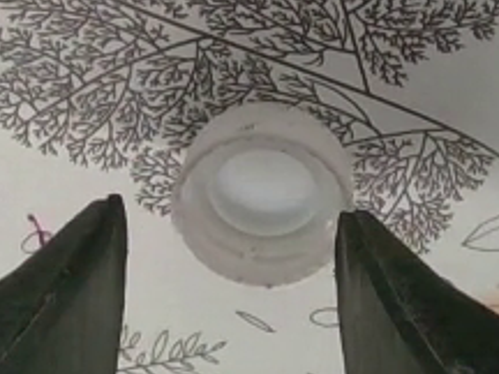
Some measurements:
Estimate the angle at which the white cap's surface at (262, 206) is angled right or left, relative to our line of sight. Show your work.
Normal (right, down, forward): (-0.06, 0.48, -0.88)
Result: 3° left.

